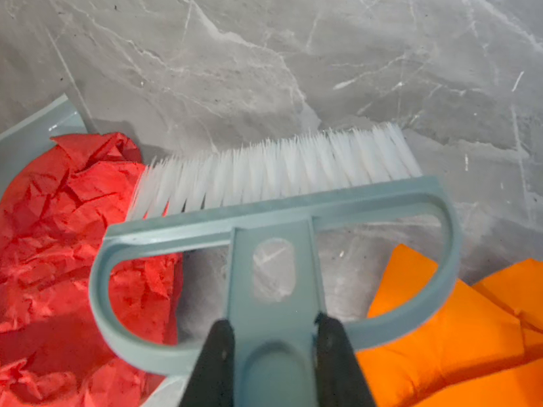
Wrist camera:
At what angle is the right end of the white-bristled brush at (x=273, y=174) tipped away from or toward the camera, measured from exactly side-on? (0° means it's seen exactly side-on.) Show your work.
Ends: right (x=418, y=155); left (x=124, y=193)
Axis, left to right (right, down, forward): x=0.99, y=-0.12, z=-0.02
Result: 1 degree toward

